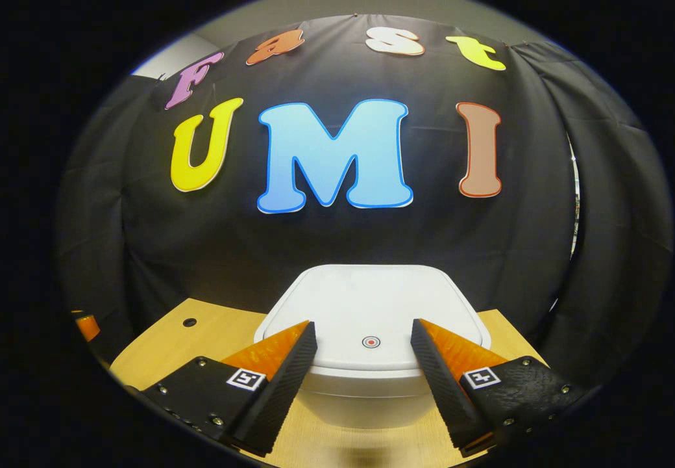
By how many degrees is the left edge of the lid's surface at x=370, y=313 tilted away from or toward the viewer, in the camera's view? 0°
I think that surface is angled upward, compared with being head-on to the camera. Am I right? yes
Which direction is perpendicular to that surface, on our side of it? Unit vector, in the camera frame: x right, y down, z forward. (-0.06, -0.96, -0.28)
